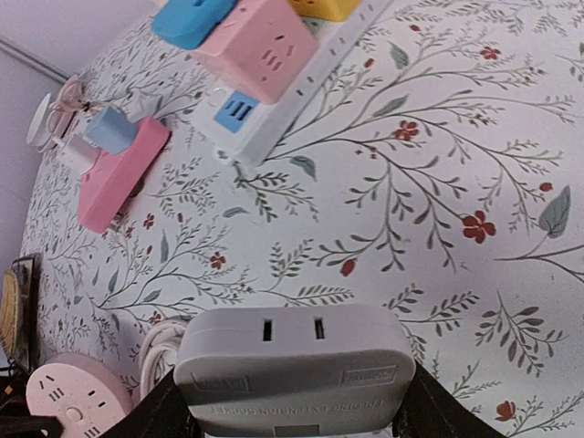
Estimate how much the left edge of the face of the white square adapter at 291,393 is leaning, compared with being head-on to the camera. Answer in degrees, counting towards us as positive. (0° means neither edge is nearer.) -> 3
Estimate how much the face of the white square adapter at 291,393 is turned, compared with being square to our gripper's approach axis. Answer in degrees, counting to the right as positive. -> 2
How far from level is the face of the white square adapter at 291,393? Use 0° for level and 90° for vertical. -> 47°.
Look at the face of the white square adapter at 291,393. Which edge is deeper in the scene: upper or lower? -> Lower.
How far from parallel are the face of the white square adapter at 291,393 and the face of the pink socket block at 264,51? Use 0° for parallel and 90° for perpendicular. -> 45°.
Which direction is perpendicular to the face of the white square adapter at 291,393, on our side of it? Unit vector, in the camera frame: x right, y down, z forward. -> (0.03, 0.37, -0.93)
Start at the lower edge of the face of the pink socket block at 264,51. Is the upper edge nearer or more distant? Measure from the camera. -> Nearer.
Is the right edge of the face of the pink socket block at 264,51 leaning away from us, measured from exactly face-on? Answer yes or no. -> Yes.
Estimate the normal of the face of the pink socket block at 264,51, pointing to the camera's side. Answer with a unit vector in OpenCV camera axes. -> (0.67, 0.52, -0.53)
